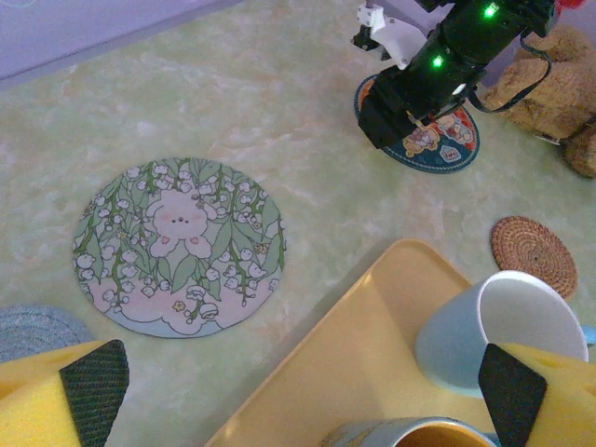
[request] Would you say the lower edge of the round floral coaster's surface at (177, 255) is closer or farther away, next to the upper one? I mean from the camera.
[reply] closer
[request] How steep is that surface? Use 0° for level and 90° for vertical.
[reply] 0°
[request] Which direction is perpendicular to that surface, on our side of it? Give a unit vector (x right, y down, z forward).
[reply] [0.24, -0.49, -0.84]
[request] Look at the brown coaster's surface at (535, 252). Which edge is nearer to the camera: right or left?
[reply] the left edge
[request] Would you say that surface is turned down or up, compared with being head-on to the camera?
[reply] up
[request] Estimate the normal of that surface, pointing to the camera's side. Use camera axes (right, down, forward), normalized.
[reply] [0.24, -0.49, -0.84]
